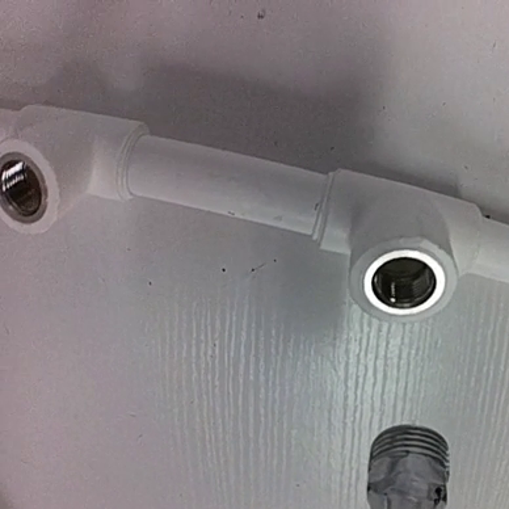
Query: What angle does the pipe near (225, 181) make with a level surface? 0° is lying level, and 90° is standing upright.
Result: 1 degree
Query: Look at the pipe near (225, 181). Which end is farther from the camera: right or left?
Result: left
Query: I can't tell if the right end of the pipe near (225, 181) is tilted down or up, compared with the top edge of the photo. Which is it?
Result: down
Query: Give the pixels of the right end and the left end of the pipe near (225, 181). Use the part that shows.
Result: (320, 204) and (129, 161)
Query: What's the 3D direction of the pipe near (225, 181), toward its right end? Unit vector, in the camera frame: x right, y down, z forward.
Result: [0.96, 0.24, -0.12]
